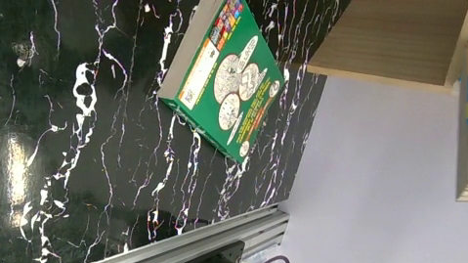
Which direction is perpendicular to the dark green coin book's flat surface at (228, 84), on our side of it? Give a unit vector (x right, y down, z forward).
(0.82, 0.28, -0.50)
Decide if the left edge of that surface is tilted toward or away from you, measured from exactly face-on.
Toward me.
